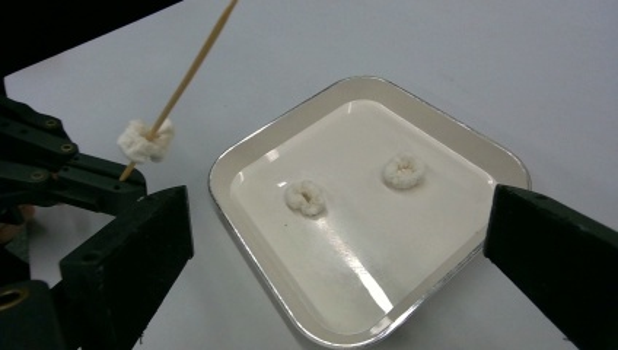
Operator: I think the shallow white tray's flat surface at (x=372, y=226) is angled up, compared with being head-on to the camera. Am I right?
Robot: Yes.
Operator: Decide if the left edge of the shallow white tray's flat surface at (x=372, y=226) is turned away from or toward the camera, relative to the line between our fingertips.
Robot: Away.
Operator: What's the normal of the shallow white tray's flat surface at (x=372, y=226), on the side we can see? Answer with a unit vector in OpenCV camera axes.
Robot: x=-0.18, y=-0.61, z=-0.77
